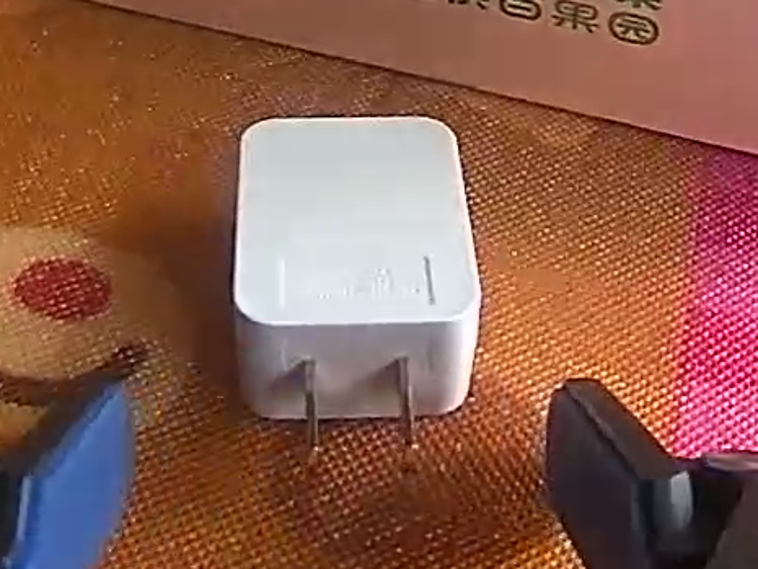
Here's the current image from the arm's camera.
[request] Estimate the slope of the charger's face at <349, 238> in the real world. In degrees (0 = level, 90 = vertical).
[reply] 1°
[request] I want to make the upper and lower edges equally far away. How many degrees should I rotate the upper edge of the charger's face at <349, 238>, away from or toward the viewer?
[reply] turn it toward the viewer by 45°
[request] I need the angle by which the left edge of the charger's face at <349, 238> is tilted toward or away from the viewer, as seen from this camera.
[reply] toward the viewer by 1°
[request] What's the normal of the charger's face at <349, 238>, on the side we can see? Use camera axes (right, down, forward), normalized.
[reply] x=0.03, y=-0.68, z=-0.73
